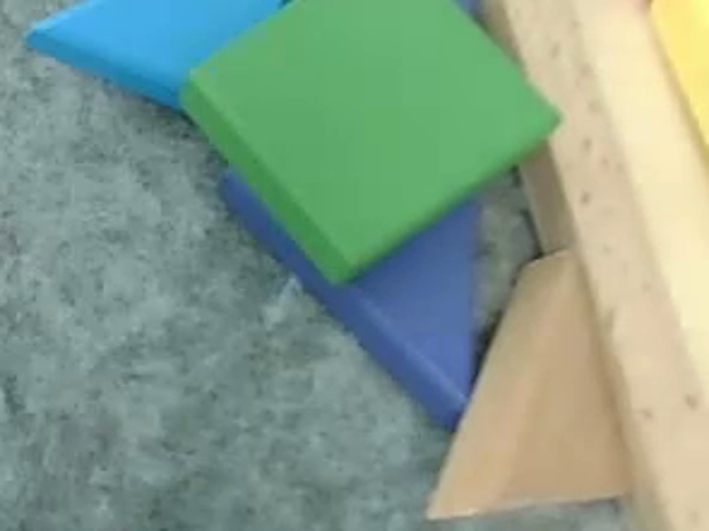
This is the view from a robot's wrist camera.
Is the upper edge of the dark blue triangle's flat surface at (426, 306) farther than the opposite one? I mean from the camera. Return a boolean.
True
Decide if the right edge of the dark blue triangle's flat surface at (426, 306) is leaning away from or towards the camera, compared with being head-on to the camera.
Away
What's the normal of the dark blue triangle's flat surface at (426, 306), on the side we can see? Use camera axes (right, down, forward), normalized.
(0.30, -0.35, -0.89)
